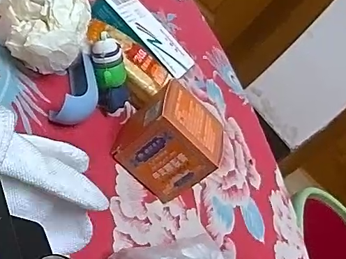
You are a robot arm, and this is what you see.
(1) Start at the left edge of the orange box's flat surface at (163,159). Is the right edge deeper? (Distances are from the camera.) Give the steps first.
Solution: Normal (right, down, forward): [-0.16, 0.55, -0.82]
Result: nope
